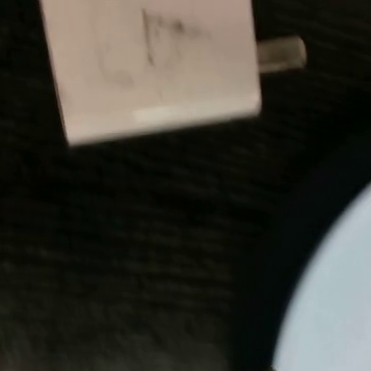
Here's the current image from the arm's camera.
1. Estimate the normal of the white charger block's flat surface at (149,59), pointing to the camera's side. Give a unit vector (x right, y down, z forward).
[0.27, 0.06, -0.96]
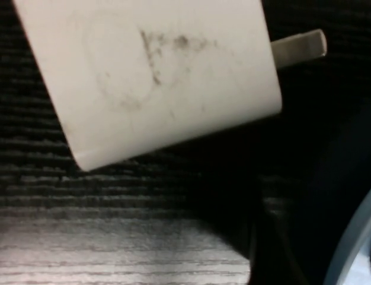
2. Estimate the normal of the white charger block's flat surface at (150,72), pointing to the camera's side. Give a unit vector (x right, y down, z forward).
[0.11, 0.15, -0.98]
